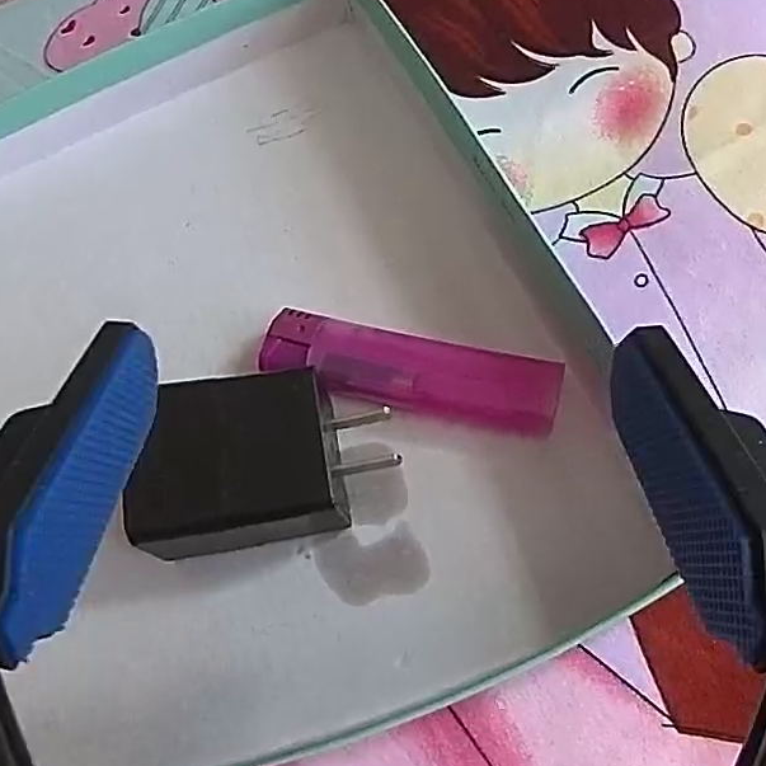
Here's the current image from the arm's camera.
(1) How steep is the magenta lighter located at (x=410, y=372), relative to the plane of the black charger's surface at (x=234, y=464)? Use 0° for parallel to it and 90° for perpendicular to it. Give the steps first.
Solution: Ends: right (x=558, y=405); left (x=264, y=334)
Axis, left to right (right, down, forward): [0.94, 0.25, -0.23]
Other normal: [-0.09, -0.37, -0.92]
Result: 3°
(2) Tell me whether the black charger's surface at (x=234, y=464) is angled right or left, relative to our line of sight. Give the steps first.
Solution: Normal (right, down, forward): [-0.09, -0.37, -0.92]
Result: left
